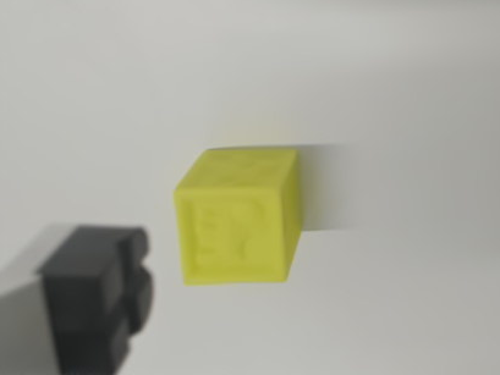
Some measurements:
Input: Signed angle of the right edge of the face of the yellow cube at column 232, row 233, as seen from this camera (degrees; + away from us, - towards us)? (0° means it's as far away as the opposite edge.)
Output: -17
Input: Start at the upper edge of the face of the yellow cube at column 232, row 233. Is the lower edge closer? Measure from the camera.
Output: no
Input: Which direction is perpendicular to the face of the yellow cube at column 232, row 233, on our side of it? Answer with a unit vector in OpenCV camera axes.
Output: (-0.24, 0.36, -0.90)
